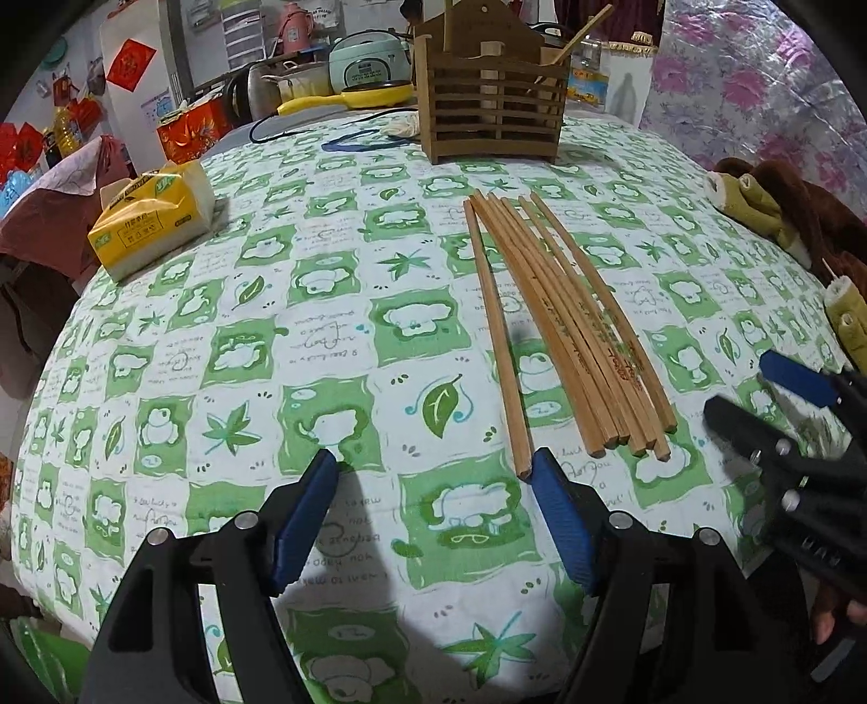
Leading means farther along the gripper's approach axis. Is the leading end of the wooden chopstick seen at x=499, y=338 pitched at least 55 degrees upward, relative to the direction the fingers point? No
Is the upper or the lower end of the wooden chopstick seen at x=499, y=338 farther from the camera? Upper
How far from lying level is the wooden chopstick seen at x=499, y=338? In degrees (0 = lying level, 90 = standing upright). 0 degrees
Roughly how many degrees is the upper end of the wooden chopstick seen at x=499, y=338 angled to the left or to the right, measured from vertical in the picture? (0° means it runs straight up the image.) Left by 12 degrees
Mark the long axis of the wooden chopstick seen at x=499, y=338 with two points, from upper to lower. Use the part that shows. x=465, y=200 and x=525, y=478
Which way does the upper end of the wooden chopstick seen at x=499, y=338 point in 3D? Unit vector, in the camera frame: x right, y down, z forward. [-0.05, -0.80, 0.60]
